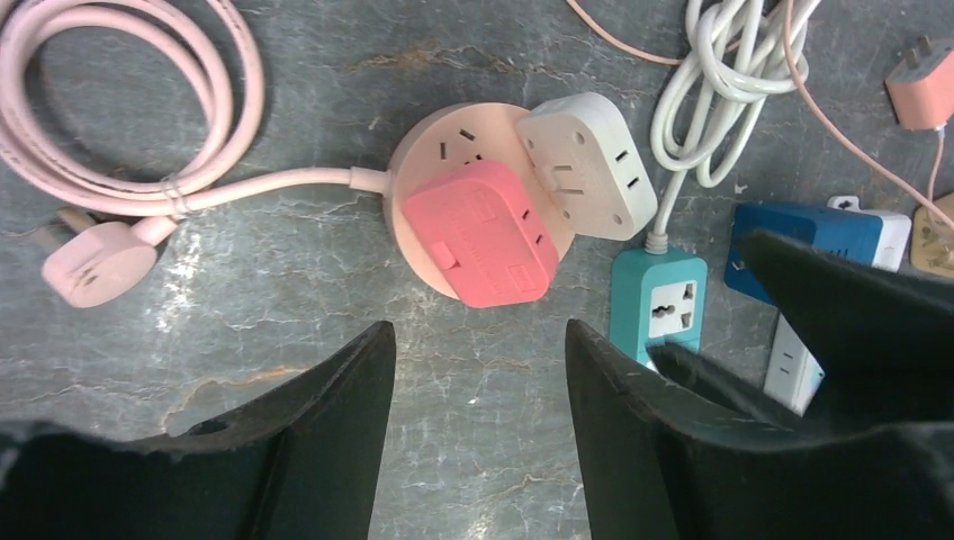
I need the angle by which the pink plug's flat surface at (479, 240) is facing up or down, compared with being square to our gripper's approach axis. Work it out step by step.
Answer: Normal (right, down, forward): x=-0.37, y=0.62, z=-0.69
Fingers: x=0.00, y=-0.77, z=0.64
Result: Up by 9 degrees
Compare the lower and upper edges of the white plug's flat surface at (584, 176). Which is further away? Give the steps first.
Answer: Normal (right, down, forward): x=-0.73, y=0.60, z=-0.33
Result: Lower
